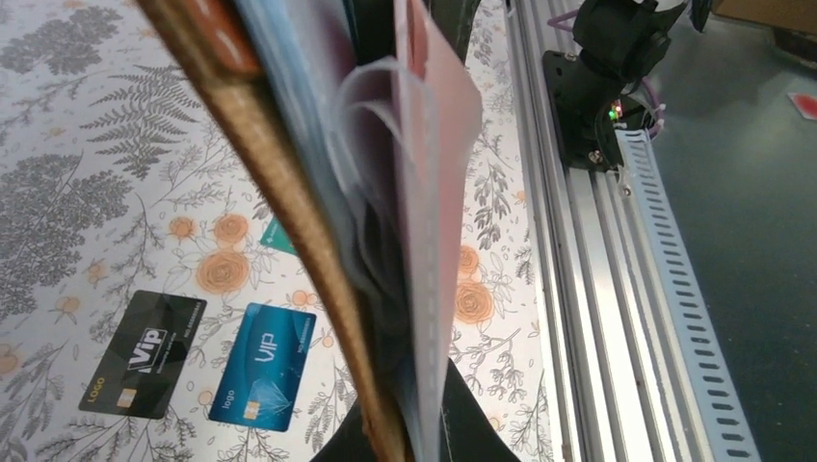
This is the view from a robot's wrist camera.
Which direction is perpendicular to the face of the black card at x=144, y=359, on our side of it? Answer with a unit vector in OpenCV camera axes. x=0.16, y=-0.53, z=-0.83
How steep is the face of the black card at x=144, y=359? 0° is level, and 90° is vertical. 0°
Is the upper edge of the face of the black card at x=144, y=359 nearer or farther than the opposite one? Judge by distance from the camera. Farther
